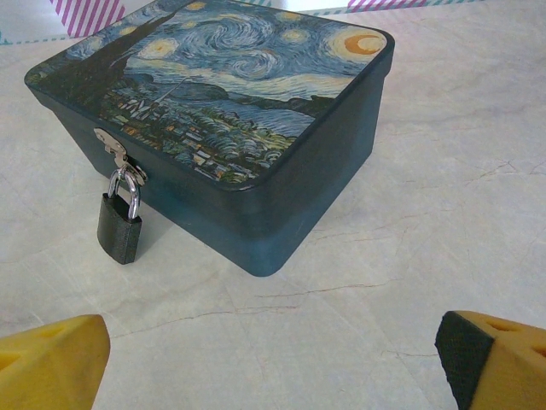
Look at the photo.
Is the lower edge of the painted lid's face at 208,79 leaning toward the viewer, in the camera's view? Yes
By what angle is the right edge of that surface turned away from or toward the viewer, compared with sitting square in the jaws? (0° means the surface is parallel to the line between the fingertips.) Toward the viewer by 6°
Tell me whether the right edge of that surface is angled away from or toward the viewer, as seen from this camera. Toward the viewer
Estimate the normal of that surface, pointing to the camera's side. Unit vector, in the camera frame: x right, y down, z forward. x=-0.11, y=-0.61, z=-0.79
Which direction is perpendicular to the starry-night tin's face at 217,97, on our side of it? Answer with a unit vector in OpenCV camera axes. x=-0.10, y=-0.61, z=-0.79
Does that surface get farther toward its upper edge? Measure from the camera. Yes
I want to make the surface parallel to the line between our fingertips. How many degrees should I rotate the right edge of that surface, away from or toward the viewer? Turn it away from the viewer by 6°
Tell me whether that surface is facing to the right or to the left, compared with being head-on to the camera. To the left
